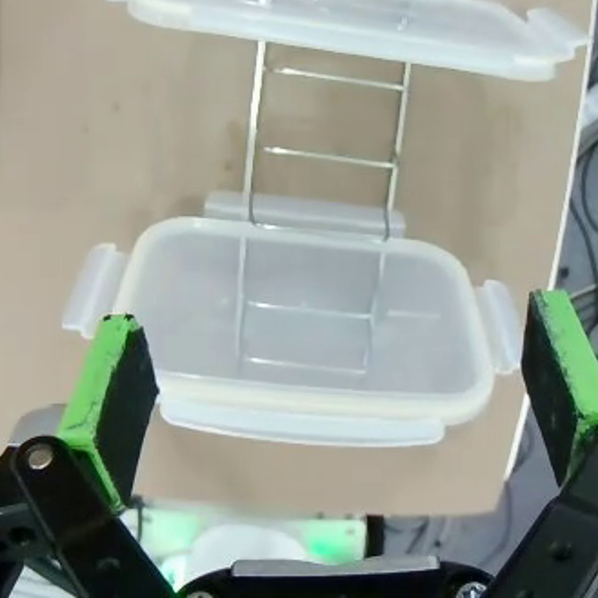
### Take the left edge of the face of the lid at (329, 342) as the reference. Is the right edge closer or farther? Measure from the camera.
Farther.

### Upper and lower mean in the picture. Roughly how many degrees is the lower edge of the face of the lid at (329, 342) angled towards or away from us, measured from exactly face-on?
50 deg towards.

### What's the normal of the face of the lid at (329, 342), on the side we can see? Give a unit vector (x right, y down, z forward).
(0.13, -0.79, -0.60)

